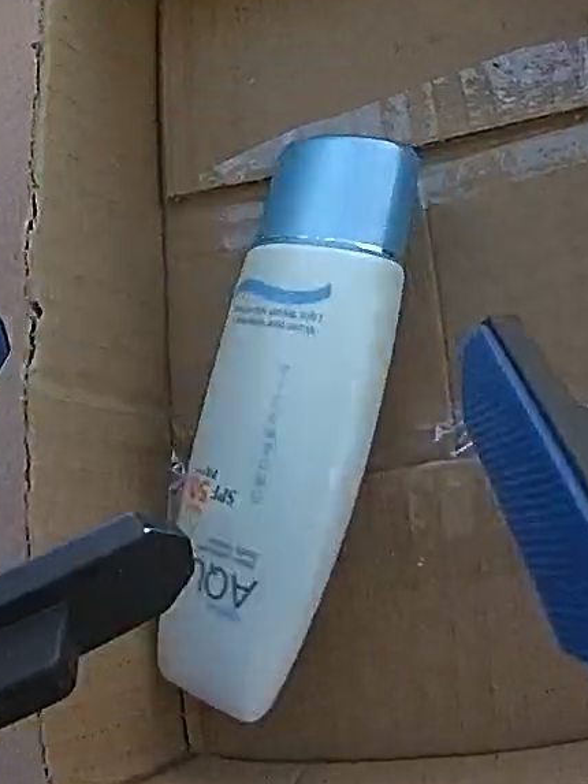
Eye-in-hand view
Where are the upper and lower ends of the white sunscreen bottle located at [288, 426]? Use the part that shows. [359, 134] and [204, 711]
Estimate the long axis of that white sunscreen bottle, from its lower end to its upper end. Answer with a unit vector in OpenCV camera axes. [0.24, -0.97, 0.06]
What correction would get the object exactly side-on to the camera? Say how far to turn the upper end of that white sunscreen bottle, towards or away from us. turn it towards us by 1 degree
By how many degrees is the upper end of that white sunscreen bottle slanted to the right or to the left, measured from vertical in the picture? right by 15 degrees
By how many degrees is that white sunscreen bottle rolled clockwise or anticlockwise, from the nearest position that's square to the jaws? clockwise by 19 degrees
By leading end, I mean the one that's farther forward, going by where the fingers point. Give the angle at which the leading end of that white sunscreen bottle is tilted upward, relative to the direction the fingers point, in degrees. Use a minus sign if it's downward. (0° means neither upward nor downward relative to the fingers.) 53
